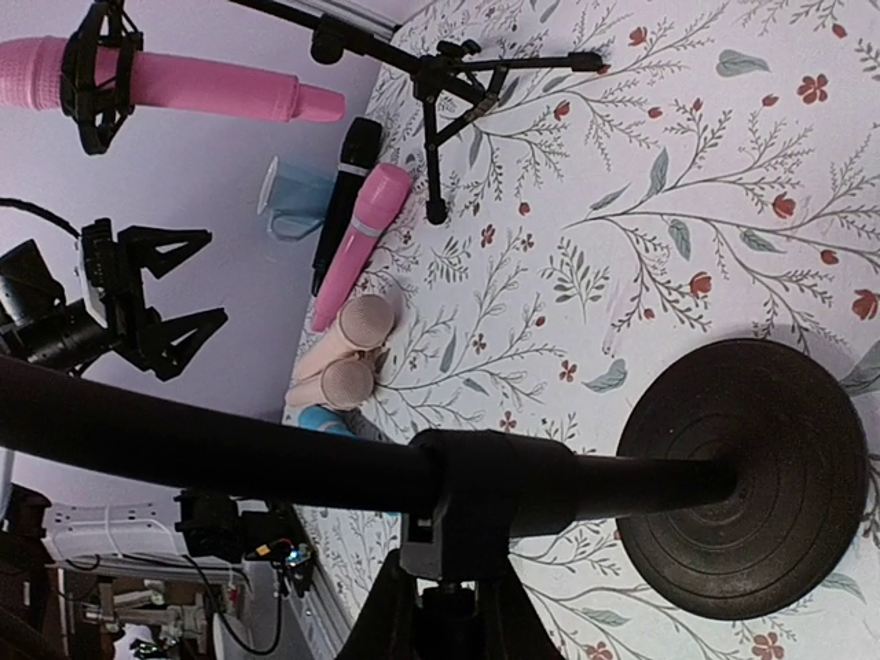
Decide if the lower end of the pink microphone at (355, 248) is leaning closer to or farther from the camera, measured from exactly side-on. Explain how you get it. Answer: Ends: lower (316, 331); upper (397, 167)
Axis, upper to lower (right, down, forward): (-0.47, 0.62, 0.63)
Result: farther
